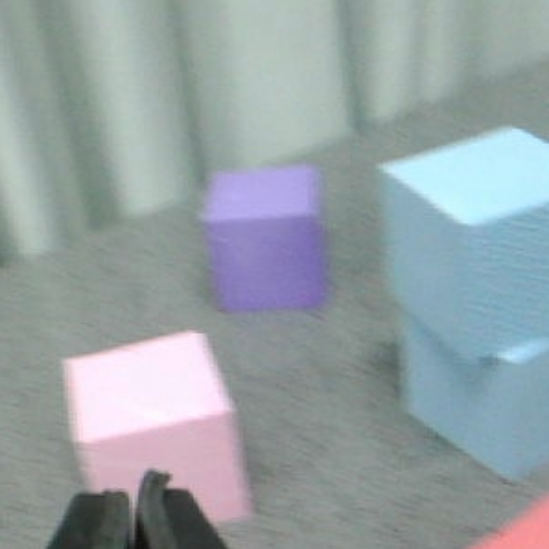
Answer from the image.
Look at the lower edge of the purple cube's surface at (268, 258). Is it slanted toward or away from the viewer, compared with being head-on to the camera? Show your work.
Normal (right, down, forward): [-0.09, 0.53, -0.85]
Result: Away.
